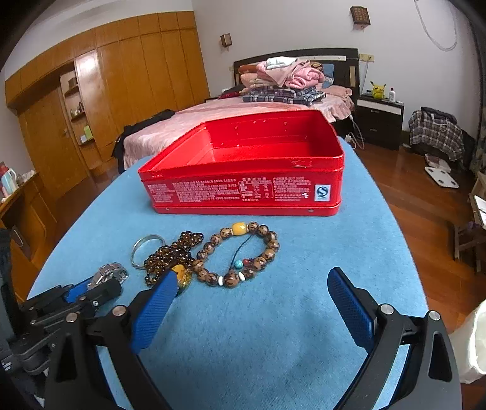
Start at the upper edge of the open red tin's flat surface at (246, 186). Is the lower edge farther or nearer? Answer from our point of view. Farther.
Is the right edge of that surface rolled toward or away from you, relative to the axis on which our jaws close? Toward me.
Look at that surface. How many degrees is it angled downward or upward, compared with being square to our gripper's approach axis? 27 deg downward.
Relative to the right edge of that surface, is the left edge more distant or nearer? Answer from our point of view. More distant.
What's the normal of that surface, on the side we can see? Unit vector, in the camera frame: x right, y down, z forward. (-0.24, 0.61, -0.76)
